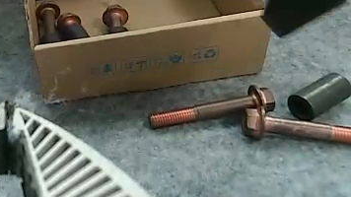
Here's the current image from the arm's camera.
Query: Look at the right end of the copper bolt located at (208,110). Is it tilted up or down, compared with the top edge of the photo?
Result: Up
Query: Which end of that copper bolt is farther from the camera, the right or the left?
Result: The right end
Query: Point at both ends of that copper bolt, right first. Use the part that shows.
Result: (273,96) and (149,123)
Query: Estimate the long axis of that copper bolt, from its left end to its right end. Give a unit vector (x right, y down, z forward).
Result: x=0.95, y=-0.24, z=0.19
